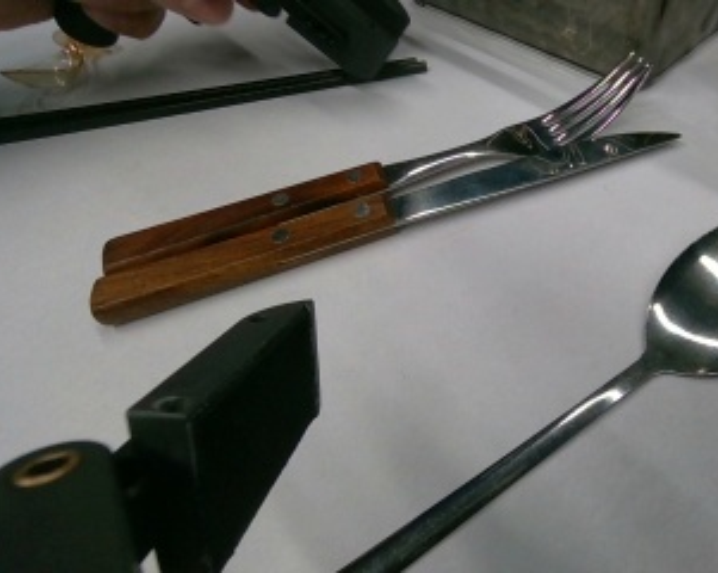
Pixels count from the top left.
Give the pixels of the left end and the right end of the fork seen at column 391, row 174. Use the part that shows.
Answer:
column 97, row 258 and column 656, row 100
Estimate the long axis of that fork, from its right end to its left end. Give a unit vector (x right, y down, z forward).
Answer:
x=-0.95, y=0.31, z=0.04
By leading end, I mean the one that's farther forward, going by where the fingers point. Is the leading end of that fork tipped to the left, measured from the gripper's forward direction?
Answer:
No.
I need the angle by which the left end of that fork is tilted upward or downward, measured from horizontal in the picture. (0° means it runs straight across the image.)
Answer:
Down by 16 degrees.
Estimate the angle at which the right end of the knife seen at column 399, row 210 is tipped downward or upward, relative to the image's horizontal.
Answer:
Up by 17 degrees.
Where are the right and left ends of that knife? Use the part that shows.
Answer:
column 676, row 128 and column 88, row 303
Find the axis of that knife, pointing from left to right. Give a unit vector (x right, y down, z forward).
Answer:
x=0.95, y=-0.31, z=-0.05
